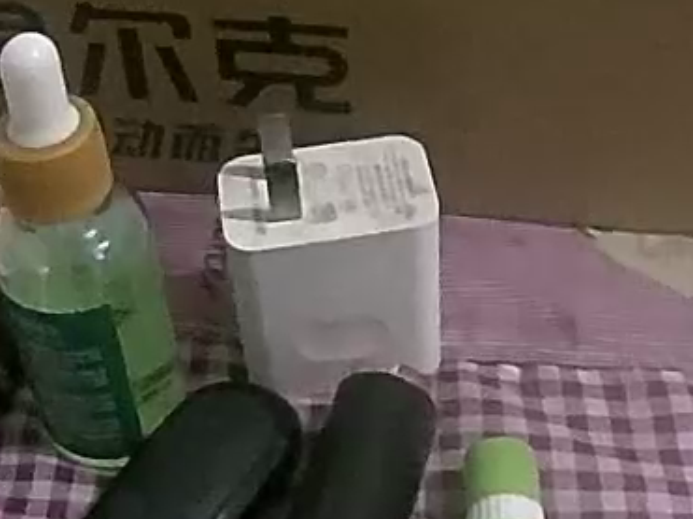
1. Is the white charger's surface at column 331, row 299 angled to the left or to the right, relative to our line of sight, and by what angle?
Right by 9 degrees.
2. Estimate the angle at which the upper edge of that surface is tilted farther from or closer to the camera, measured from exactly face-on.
Closer by 44 degrees.
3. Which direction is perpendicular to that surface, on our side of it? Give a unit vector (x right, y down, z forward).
[0.12, 0.67, -0.73]
